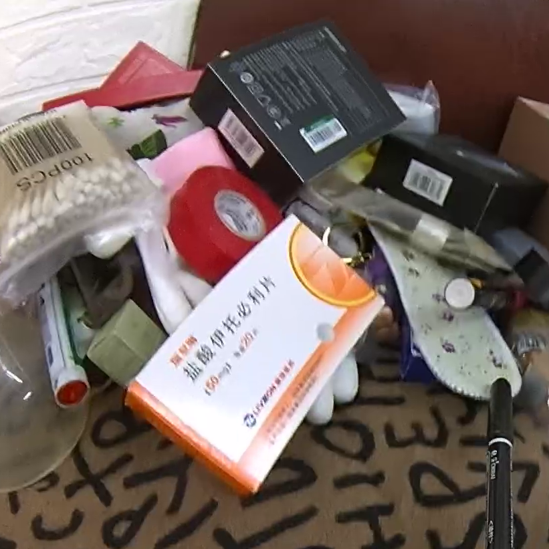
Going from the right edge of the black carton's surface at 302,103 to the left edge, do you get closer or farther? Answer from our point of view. closer
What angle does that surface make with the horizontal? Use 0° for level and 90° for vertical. 47 degrees
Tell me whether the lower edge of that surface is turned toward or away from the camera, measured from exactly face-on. toward the camera
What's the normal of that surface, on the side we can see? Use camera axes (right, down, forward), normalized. [0.36, -0.28, -0.89]
